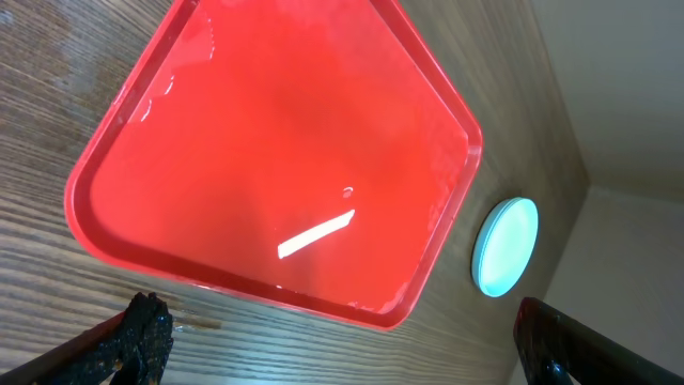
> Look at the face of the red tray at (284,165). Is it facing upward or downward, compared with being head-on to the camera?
down
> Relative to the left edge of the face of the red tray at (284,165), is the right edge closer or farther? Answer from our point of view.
farther
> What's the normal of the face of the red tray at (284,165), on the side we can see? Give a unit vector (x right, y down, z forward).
[0.63, 0.24, -0.73]
